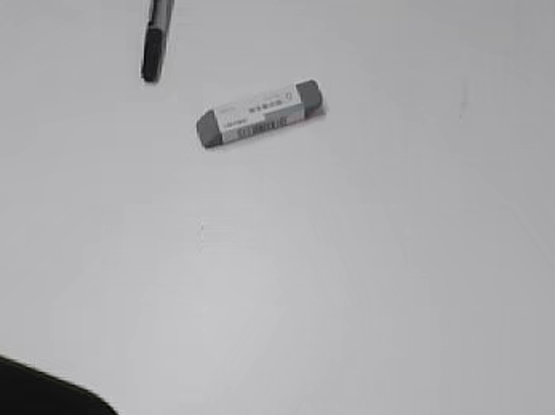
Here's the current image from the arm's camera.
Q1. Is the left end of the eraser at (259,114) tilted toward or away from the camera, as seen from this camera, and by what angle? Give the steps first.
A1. Ends: left (197,133); right (321,94)
Axis, right to left (right, down, forward): [-0.95, 0.30, -0.12]
Result: 8 deg toward

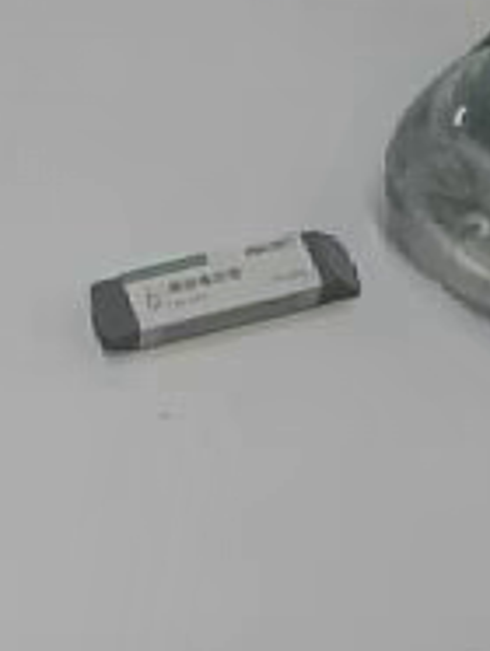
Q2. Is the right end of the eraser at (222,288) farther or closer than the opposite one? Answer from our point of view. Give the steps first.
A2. Ends: right (352,256); left (94,320)
Axis, left to right (right, down, forward): [0.93, -0.24, 0.29]
Result: farther

